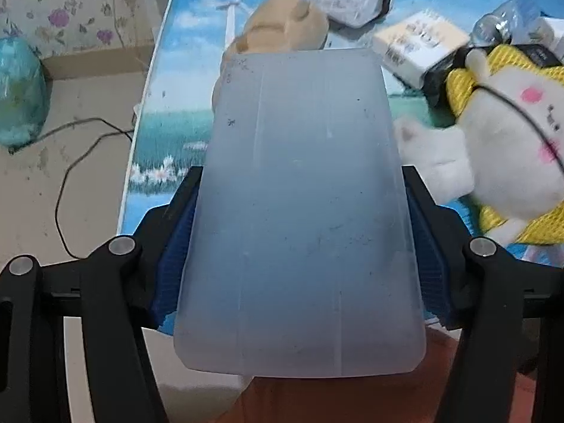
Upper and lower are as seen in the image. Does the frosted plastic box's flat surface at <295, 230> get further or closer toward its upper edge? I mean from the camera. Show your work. Normal (right, down, forward): x=-0.09, y=-0.40, z=-0.91
Result: further
